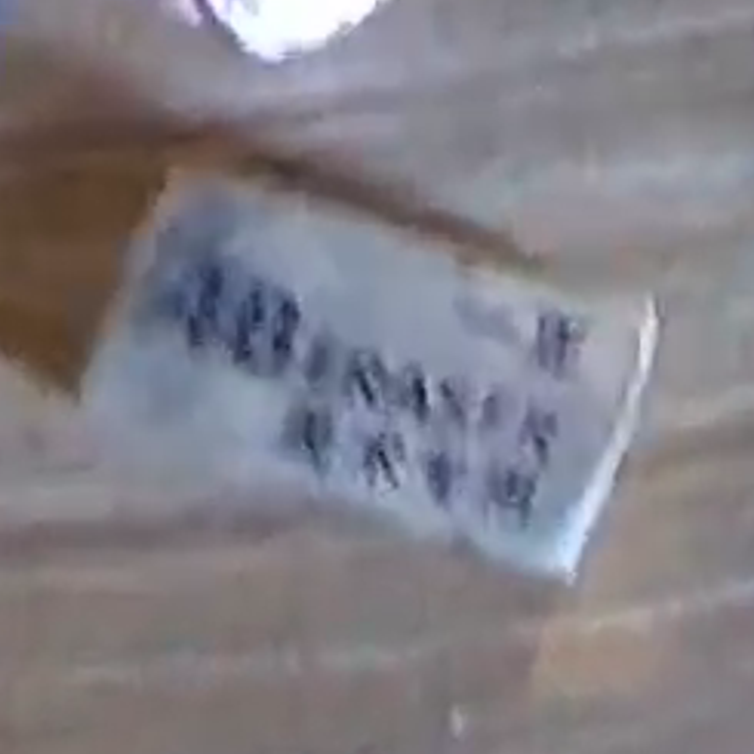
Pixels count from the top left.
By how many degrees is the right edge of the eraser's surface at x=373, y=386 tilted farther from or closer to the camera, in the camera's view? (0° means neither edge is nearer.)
closer to the camera by 1 degree
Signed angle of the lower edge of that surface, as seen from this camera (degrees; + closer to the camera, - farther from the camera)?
2
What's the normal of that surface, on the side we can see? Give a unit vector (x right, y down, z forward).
(-0.01, -0.04, -1.00)
